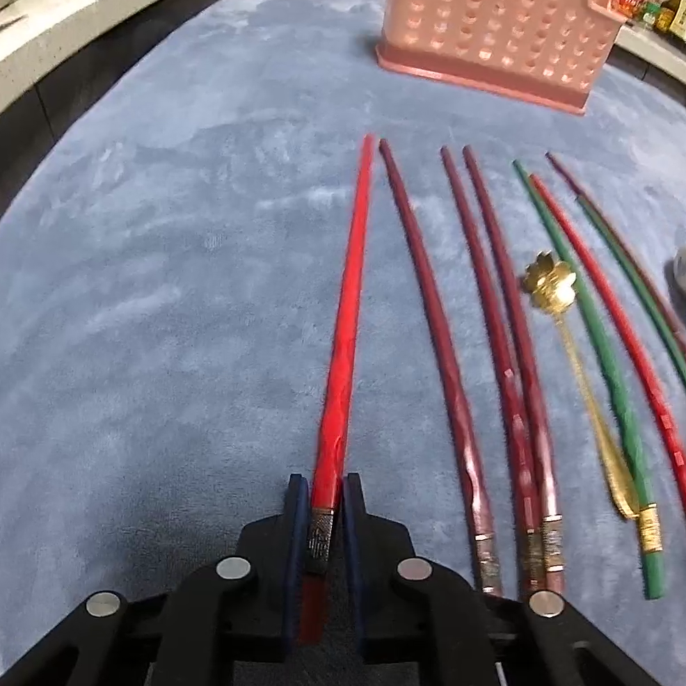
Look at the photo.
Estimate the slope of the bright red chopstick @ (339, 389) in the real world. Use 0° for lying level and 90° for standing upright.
2°
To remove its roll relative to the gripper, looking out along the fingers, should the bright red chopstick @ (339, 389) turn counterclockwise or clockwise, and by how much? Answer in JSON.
{"turn": "CCW", "degrees": 10}
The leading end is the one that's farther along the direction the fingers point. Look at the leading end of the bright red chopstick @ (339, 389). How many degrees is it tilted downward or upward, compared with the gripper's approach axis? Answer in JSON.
{"direction": "up", "degrees": 47}
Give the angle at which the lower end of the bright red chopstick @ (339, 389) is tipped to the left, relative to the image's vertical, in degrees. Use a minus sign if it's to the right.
7
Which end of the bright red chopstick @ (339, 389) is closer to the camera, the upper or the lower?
The lower end
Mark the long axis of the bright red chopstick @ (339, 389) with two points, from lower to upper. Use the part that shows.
(306, 643) and (368, 134)
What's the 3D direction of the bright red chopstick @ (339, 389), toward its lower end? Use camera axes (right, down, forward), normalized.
x=-0.10, y=0.84, z=-0.53
